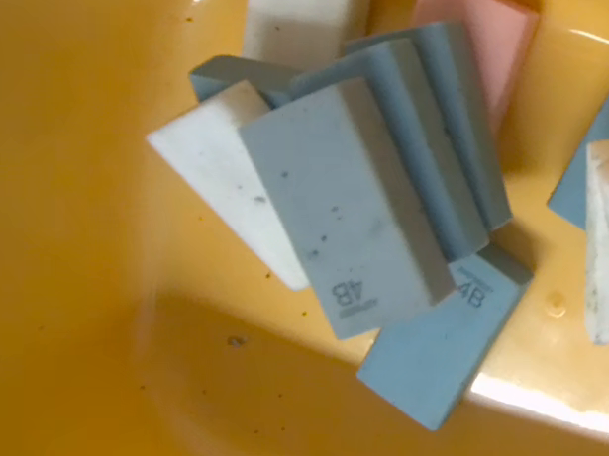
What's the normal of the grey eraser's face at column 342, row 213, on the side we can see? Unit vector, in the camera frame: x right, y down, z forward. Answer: x=-0.63, y=0.29, z=-0.72
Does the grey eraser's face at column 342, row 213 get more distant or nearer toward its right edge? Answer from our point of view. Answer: nearer
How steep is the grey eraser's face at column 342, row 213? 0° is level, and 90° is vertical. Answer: 4°
